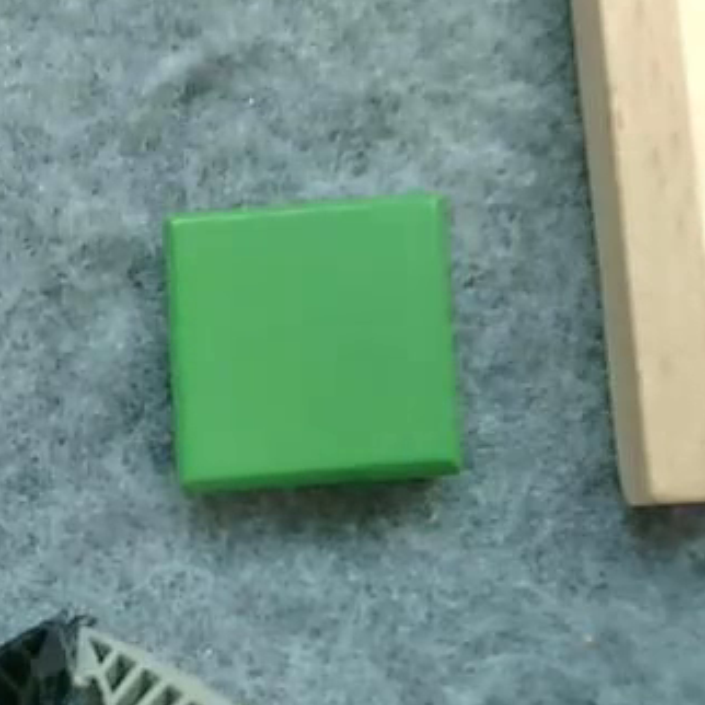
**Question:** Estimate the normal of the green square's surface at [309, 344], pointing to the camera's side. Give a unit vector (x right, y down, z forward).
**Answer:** x=0.12, y=-0.20, z=-0.97

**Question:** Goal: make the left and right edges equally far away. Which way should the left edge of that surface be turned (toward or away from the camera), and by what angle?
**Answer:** turn it away from the camera by 4 deg

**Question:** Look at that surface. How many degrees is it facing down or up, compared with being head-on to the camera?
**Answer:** up by 12 deg

